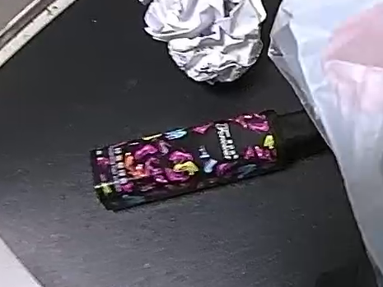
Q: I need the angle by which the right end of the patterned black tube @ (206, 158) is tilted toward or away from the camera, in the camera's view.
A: 4° away from the camera
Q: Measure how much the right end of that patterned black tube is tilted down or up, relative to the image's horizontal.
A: 14° up
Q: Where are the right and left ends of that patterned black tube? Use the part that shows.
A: (320, 129) and (92, 186)
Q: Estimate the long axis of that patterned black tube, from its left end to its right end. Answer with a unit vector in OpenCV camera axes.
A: [0.97, -0.23, 0.04]
